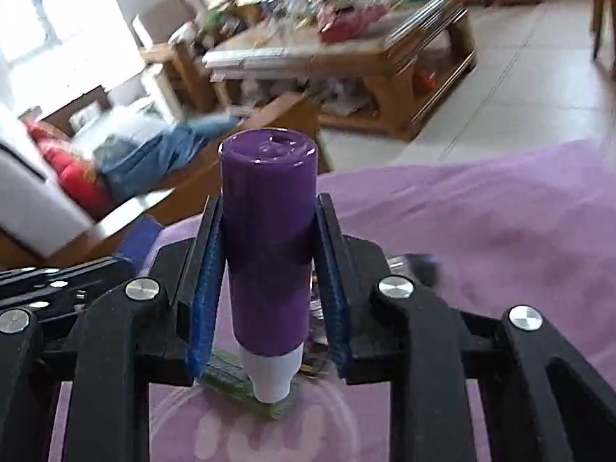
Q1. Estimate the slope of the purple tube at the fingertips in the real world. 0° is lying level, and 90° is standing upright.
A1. 69°.

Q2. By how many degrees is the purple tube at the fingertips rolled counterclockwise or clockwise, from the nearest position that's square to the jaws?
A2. 1° CCW.

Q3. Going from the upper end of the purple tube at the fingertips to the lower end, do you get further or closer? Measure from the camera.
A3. Further.

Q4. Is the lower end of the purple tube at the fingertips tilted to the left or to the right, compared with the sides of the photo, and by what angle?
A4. 1° right.

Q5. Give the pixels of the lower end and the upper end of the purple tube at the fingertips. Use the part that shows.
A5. (272, 404) and (269, 128)

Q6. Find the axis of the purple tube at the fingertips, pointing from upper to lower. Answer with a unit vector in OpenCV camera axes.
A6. x=-0.03, y=0.81, z=0.58

